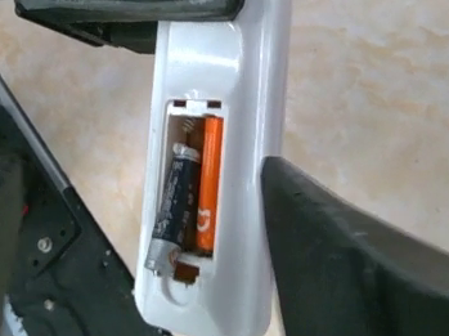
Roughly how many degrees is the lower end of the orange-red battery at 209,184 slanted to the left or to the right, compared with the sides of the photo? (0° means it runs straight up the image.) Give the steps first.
Ends: lower 203,254; upper 215,116
Result: 5° left
